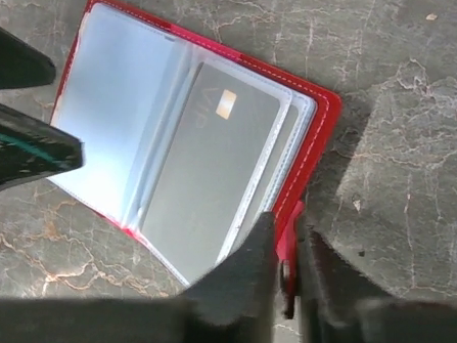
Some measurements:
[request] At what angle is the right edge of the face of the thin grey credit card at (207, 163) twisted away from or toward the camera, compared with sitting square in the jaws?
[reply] toward the camera by 29 degrees
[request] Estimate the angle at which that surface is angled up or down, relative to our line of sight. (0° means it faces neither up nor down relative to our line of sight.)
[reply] 0 degrees
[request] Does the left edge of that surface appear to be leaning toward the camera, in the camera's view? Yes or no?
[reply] no
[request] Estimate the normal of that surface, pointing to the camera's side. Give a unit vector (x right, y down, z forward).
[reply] x=-0.60, y=0.02, z=-0.80
